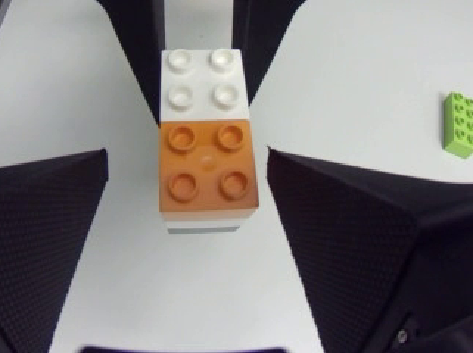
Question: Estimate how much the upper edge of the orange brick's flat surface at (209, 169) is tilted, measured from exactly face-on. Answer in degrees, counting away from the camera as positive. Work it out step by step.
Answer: Normal (right, down, forward): x=0.13, y=-0.29, z=-0.95
Result: 18

